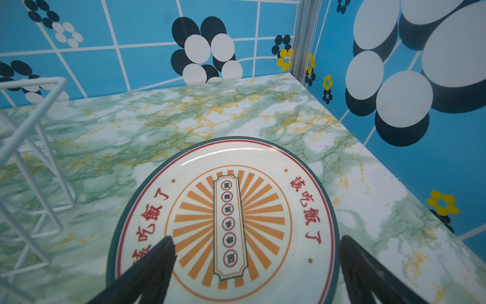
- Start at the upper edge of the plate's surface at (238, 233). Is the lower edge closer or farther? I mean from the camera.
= closer
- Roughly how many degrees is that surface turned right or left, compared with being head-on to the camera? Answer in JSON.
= {"direction": "left", "degrees": 2}
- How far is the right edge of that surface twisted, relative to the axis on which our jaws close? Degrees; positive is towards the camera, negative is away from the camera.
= -2
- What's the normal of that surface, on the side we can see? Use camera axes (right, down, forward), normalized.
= x=-0.02, y=-0.69, z=-0.73
